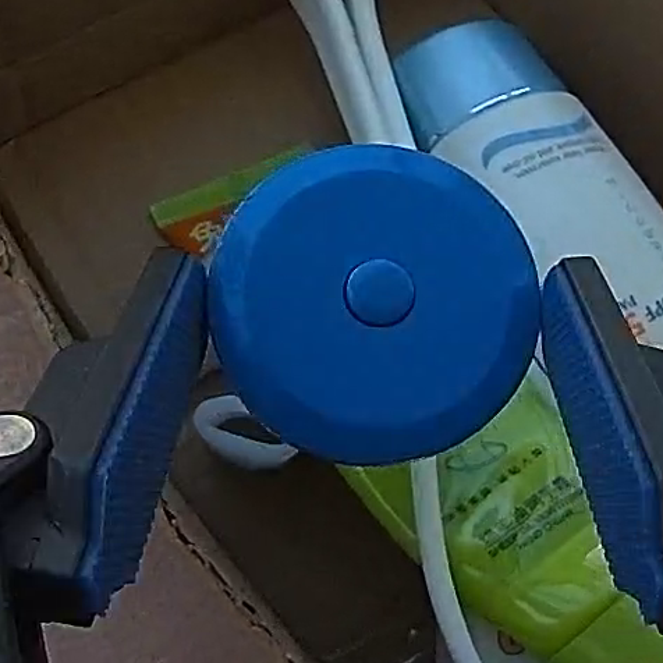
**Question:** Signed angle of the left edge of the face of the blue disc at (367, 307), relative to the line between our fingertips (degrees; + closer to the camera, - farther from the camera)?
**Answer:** 3

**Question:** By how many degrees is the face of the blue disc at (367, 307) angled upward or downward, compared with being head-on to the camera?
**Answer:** 9° upward

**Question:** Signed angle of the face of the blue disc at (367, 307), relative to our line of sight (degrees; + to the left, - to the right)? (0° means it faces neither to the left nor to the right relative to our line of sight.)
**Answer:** -3

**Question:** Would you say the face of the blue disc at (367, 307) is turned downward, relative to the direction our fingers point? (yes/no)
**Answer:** no

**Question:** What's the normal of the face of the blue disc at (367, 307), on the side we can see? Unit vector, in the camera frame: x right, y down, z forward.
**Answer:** x=0.02, y=-0.12, z=-0.99

